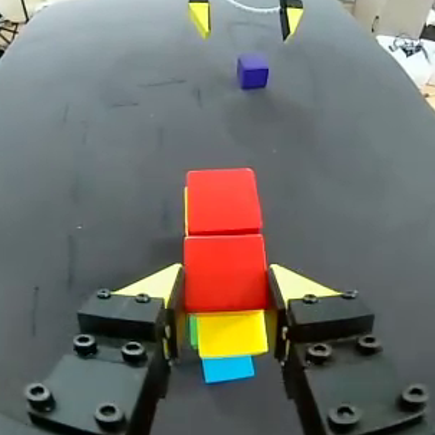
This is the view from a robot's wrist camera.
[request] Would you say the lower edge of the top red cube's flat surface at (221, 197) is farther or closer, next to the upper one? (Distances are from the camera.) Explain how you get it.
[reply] Normal (right, down, forward): [-0.02, -0.48, -0.88]
Result: closer
